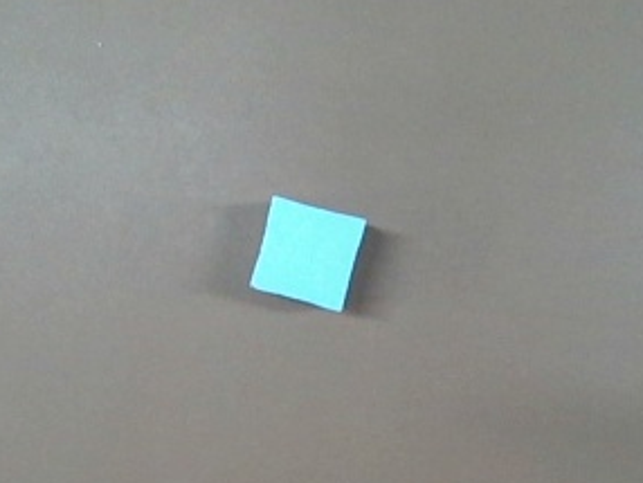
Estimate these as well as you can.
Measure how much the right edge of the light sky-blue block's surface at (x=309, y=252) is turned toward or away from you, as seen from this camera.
0 degrees
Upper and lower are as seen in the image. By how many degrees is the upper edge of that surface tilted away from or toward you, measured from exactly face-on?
0 degrees
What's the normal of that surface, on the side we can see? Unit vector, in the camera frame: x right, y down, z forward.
x=0.02, y=-0.02, z=-1.00
